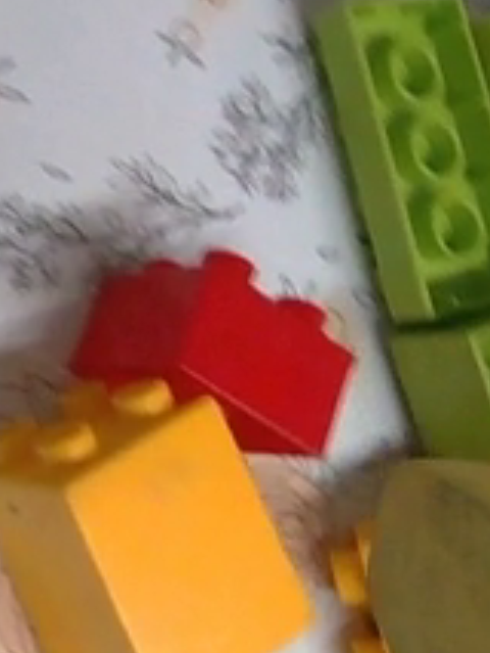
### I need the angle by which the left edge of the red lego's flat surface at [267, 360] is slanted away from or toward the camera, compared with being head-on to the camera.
toward by 40°

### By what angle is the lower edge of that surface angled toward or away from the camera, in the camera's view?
toward by 6°

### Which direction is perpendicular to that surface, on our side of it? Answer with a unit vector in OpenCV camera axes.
x=0.62, y=-0.10, z=-0.77

